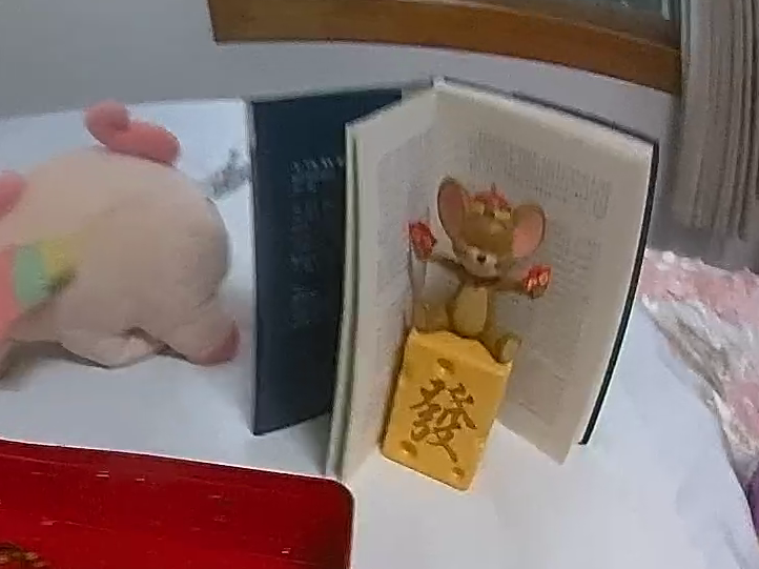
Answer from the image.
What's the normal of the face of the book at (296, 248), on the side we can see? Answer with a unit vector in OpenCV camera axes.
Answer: (0.52, 0.45, -0.73)
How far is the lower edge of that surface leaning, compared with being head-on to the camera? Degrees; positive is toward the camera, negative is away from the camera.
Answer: -26
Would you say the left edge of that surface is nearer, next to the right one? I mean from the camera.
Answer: yes
